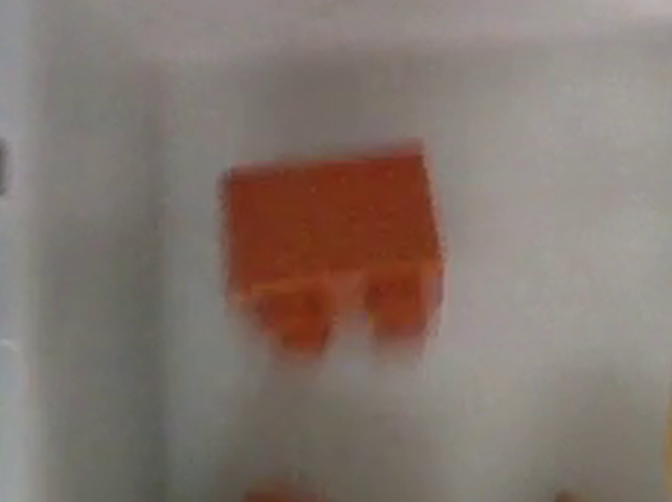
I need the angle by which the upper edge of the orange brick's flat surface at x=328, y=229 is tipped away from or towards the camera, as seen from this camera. Away by 8°
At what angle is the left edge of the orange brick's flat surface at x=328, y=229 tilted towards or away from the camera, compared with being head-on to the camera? Away by 2°
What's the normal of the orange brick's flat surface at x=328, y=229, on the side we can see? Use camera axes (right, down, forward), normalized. [-0.03, -0.12, -0.99]
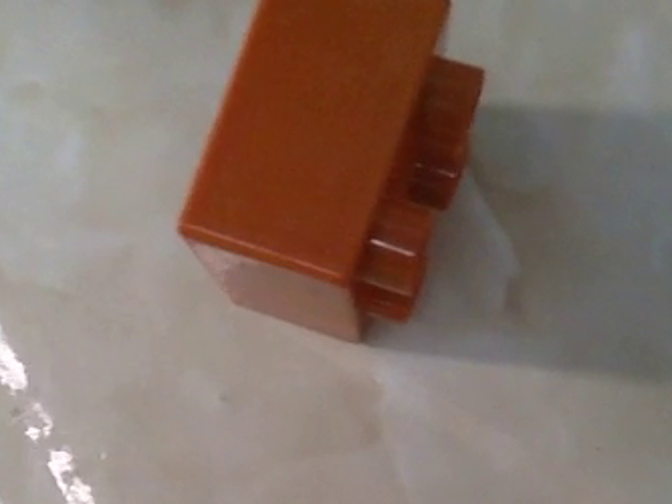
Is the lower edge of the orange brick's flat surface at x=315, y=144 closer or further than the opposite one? Closer
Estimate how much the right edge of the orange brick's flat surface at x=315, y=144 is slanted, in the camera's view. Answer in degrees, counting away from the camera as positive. -4
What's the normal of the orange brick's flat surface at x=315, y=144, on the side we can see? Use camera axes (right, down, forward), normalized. [-0.04, -0.30, -0.95]
